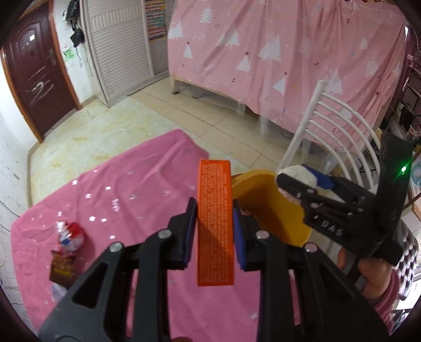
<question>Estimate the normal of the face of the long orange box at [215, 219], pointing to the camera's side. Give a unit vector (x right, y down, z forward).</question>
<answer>[-0.02, -0.42, -0.91]</answer>
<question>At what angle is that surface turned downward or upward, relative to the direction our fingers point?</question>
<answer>Up by 42°.</answer>
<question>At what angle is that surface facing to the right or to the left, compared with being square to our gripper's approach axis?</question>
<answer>Left by 2°.</answer>
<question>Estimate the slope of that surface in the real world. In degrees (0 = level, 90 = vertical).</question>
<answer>10°.</answer>
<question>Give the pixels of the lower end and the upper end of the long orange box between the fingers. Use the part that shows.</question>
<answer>[218, 286] and [213, 159]</answer>
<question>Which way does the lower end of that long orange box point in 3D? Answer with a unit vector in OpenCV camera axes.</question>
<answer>[0.03, 0.91, -0.42]</answer>
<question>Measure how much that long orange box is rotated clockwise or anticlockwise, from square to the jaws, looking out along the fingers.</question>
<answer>Anticlockwise by 2°.</answer>
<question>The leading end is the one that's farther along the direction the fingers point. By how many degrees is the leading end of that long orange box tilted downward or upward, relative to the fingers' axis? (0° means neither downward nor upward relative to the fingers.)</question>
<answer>Up by 48°.</answer>
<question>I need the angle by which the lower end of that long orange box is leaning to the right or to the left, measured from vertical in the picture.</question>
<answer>Right by 2°.</answer>
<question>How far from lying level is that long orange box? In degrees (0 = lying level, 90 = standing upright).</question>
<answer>10°.</answer>
